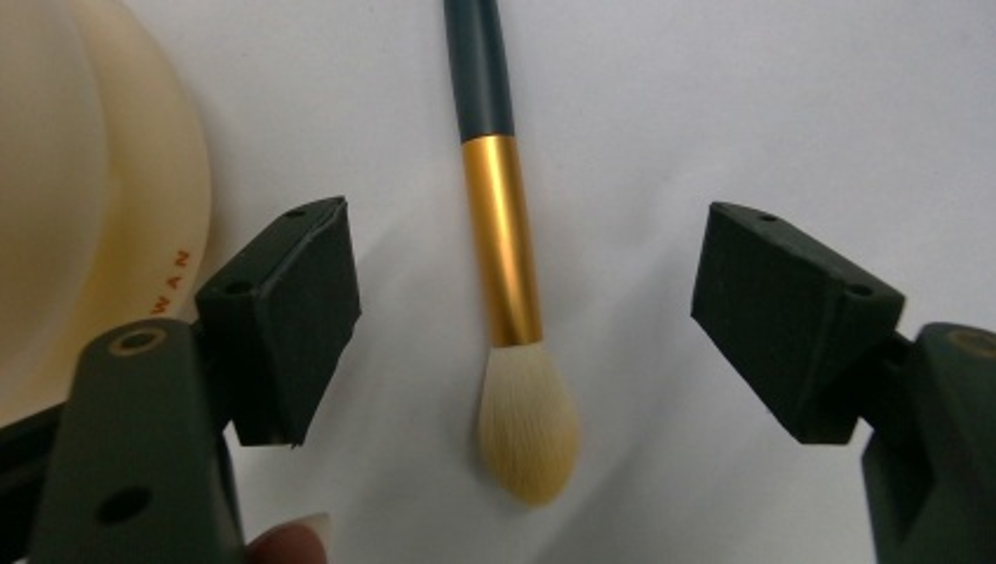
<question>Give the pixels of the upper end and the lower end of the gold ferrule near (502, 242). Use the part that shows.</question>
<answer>(487, 136) and (517, 345)</answer>
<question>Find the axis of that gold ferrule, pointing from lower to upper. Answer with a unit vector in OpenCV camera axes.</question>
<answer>(-0.14, -0.99, -0.01)</answer>
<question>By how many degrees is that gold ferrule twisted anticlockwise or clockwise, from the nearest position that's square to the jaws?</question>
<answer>Anticlockwise by 9°.</answer>
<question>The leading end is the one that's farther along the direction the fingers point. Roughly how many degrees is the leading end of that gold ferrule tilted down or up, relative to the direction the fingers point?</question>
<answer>Up by 73°.</answer>
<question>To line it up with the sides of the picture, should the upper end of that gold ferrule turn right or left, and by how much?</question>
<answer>Turn it right by 8°.</answer>
